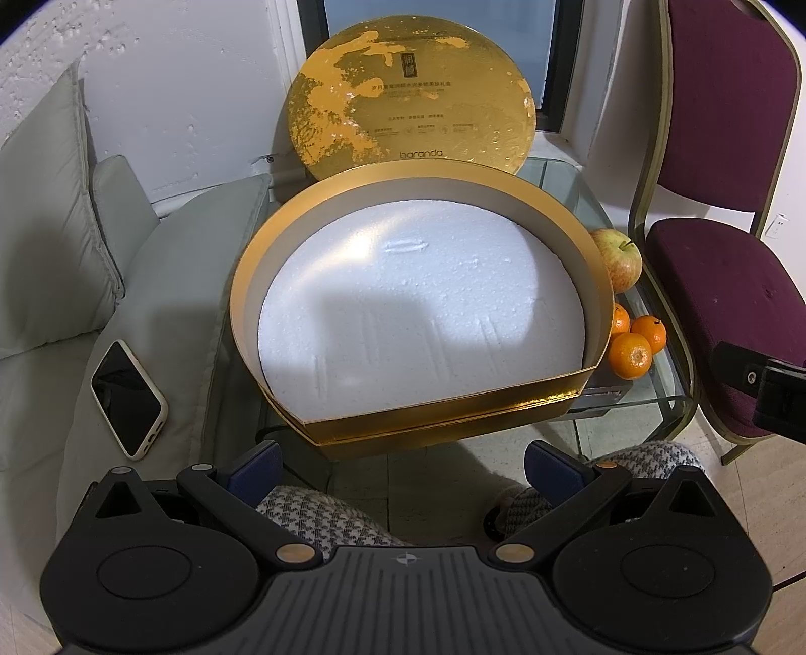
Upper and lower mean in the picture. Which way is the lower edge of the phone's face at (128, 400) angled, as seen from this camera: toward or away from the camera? Toward the camera
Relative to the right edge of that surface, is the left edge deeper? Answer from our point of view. Yes
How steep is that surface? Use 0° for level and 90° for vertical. 7 degrees
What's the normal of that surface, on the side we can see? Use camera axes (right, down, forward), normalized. x=-0.14, y=-0.46, z=-0.87
